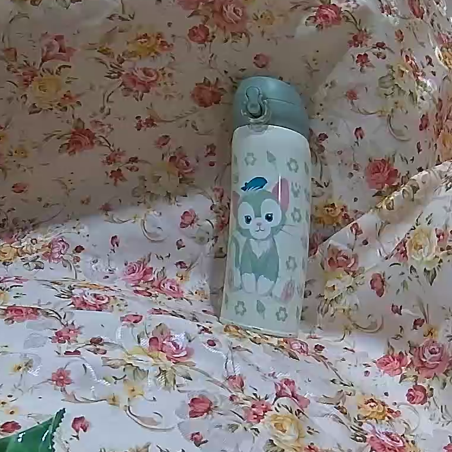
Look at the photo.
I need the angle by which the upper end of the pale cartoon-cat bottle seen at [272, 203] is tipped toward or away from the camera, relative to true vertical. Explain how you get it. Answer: Ends: upper [271, 77]; lower [258, 330]
Axis, lower to upper (right, down, forward): [0.12, -0.99, 0.10]
Up: [0.16, -0.96, -0.24]
Result: 19 degrees away from the camera
